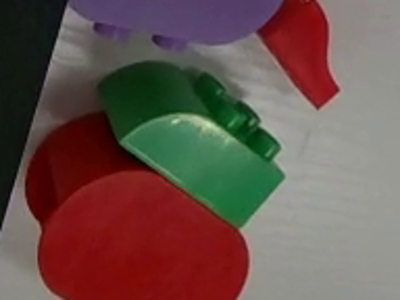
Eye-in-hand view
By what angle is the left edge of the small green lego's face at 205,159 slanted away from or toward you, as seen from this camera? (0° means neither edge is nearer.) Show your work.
Normal (right, down, forward): [0.31, 0.48, -0.82]
Result: Toward by 21°.
